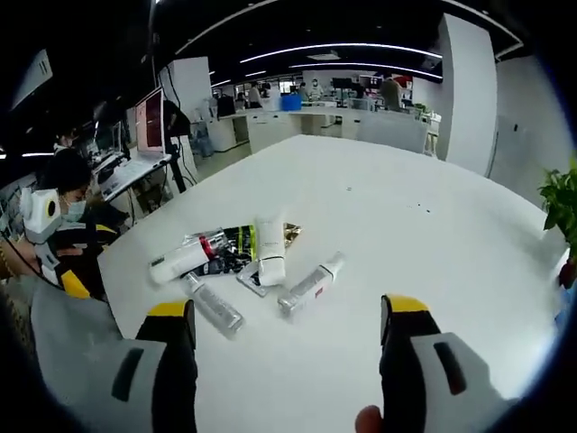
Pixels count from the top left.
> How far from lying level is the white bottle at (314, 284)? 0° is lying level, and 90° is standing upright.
1 degree.
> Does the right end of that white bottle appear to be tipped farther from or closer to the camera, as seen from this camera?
Farther from the camera.
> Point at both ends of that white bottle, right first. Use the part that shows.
(345, 256) and (281, 311)
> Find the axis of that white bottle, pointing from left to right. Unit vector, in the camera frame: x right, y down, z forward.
[0.75, -0.42, 0.51]
